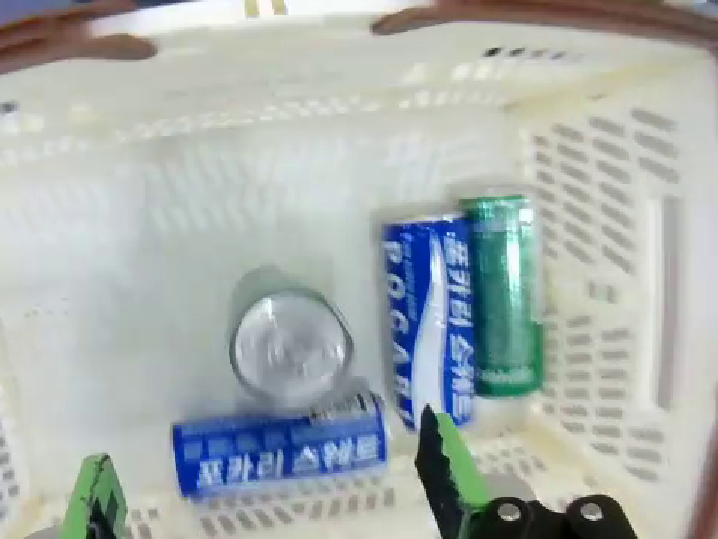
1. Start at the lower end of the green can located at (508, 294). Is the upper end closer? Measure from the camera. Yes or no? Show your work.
Ends: upper (501, 192); lower (508, 396)
Axis, lower to upper (right, down, forward): x=-0.09, y=-0.99, z=-0.14
Result: Yes.
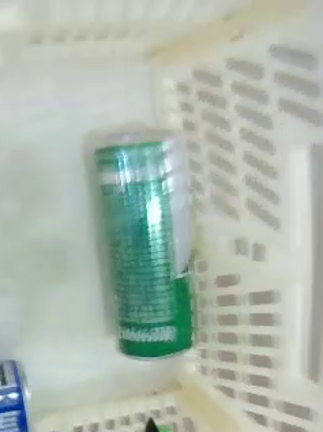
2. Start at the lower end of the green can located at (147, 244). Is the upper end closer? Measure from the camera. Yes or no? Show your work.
Ends: upper (133, 132); lower (154, 357)
Axis, lower to upper (right, down, forward): x=-0.08, y=-0.99, z=-0.13
Result: Yes.
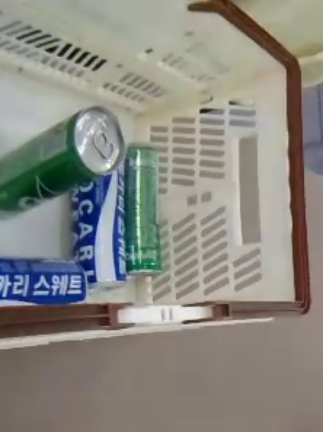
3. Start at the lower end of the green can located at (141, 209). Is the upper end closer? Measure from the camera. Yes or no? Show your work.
Ends: upper (141, 144); lower (144, 273)
Axis, lower to upper (right, down, forward): x=-0.05, y=-0.97, z=0.23
Result: No.
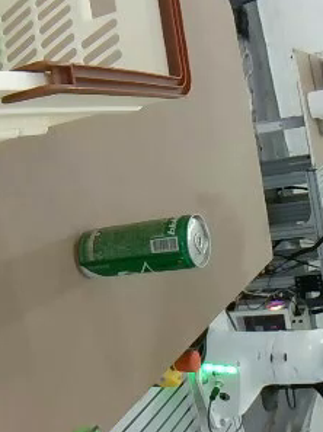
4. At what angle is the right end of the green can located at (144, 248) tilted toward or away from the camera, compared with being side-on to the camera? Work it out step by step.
Ends: right (210, 237); left (78, 259)
Axis, left to right (right, down, forward): x=0.85, y=-0.16, z=-0.50
Result: 33 deg toward.
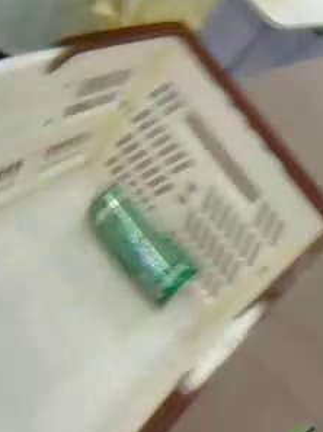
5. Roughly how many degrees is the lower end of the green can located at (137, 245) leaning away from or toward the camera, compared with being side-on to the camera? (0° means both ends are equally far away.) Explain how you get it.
Ends: lower (181, 291); upper (95, 198)
Axis, upper to lower (right, down, forward): x=0.69, y=0.71, z=-0.16
Result: 9 deg toward.
